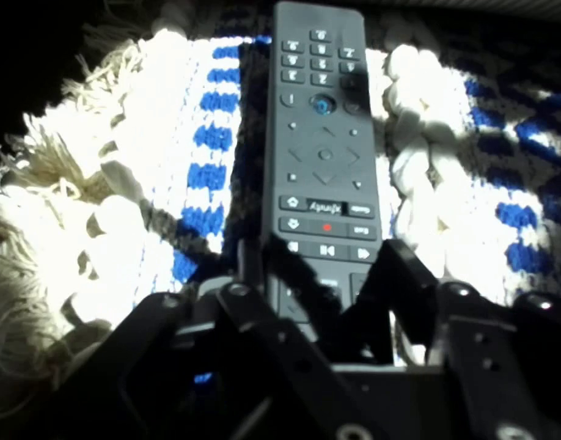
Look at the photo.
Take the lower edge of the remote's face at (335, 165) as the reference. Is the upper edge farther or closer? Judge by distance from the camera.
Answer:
Farther.
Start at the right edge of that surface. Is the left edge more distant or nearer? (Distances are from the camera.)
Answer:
Nearer.
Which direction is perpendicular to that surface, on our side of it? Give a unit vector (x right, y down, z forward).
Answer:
[0.18, -0.46, -0.87]
